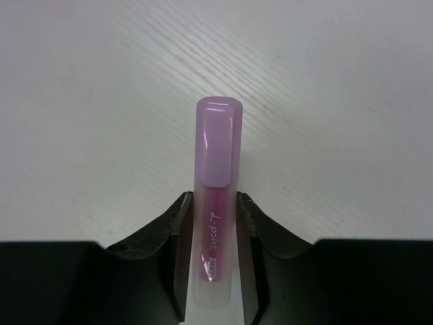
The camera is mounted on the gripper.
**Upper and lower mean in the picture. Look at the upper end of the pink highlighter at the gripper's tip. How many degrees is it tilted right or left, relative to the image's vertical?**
2° right.

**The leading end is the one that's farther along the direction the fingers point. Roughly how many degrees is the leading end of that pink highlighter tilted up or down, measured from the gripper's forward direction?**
55° up.

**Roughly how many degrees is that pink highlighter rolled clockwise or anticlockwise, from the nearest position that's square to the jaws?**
3° clockwise.

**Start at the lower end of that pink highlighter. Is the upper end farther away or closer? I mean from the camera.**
Closer.

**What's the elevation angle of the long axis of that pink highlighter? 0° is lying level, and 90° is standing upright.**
17°.

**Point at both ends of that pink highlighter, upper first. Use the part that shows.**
x=217, y=96 and x=211, y=307

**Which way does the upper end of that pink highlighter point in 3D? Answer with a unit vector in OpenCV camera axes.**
[0.03, -0.97, -0.25]

